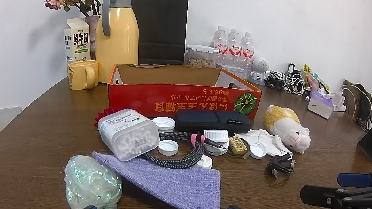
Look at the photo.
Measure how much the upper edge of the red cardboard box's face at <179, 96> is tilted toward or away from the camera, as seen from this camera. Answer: toward the camera by 22 degrees
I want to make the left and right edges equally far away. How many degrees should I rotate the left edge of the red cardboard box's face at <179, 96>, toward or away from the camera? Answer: turn it away from the camera by 14 degrees
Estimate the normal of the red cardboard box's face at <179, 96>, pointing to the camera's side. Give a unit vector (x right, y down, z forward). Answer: (0.25, 0.41, -0.88)
